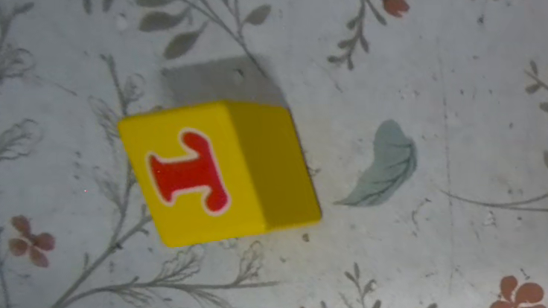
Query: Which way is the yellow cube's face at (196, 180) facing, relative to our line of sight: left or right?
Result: Left.
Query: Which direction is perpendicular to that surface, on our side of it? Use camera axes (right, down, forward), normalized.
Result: (-0.67, 0.06, -0.74)
